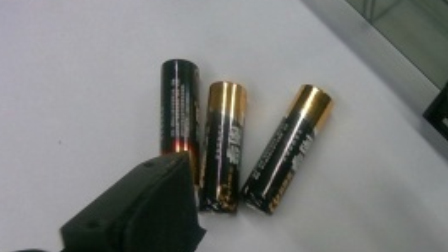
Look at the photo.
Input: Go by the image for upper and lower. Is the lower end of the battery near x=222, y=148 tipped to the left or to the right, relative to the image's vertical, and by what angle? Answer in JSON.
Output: {"direction": "left", "degrees": 6}
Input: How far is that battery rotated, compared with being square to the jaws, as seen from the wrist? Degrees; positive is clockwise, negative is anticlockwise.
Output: 4
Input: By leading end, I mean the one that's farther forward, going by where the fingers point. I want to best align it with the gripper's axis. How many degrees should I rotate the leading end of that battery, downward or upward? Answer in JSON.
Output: {"turn": "down", "degrees": 62}
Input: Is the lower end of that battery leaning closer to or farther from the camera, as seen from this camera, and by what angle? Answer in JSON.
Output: {"direction": "closer", "degrees": 13}
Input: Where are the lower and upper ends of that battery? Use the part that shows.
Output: x=215, y=213 and x=229, y=82
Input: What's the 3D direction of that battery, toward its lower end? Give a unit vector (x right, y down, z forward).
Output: x=-0.12, y=0.95, z=-0.28
